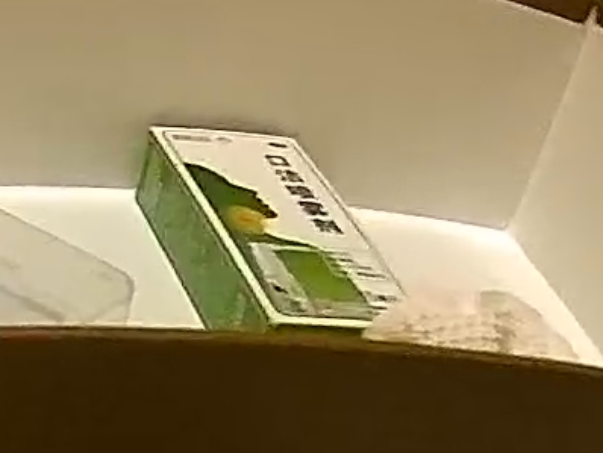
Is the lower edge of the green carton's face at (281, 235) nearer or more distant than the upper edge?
Nearer.
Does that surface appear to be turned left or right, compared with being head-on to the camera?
Right.
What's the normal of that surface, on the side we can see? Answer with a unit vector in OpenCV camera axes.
x=0.27, y=-0.83, z=-0.48
